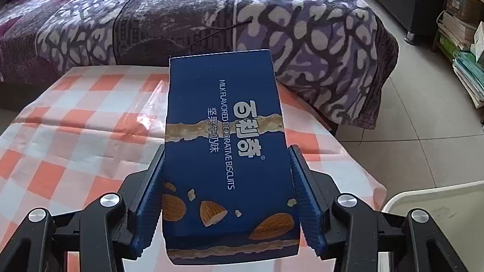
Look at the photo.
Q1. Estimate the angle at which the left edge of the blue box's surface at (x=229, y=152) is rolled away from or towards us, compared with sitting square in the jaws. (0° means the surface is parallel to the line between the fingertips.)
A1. 1° away from us

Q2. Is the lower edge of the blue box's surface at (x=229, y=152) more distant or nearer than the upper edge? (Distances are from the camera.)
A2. nearer

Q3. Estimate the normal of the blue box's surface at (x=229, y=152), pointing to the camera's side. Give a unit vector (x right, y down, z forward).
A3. [0.03, -0.38, -0.93]

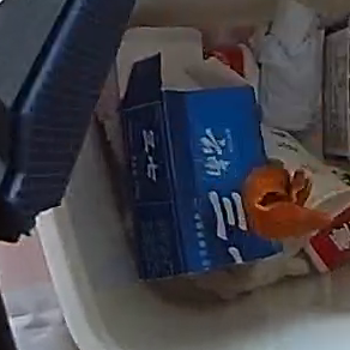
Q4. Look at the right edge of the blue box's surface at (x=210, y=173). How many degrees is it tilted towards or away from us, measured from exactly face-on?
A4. 10° away from us

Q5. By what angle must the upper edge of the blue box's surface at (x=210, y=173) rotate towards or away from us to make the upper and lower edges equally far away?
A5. turn it 6° towards us

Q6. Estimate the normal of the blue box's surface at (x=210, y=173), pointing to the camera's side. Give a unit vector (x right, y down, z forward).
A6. [0.13, -0.09, -0.99]

